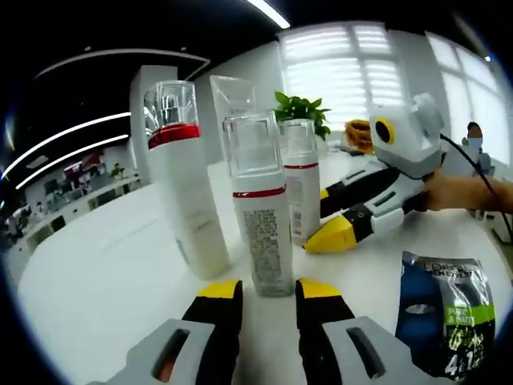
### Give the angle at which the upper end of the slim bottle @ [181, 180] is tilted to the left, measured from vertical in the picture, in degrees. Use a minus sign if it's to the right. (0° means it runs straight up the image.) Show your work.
Ends: upper [166, 80]; lower [214, 276]
Result: 14

